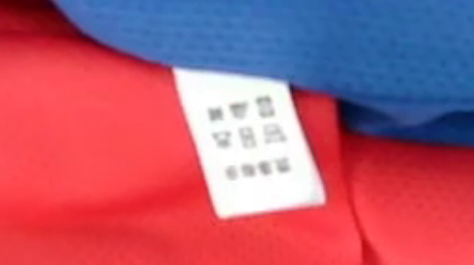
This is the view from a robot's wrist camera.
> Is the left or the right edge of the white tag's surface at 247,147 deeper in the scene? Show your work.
Normal (right, down, forward): (-0.34, 0.20, -0.92)
Result: The left edge
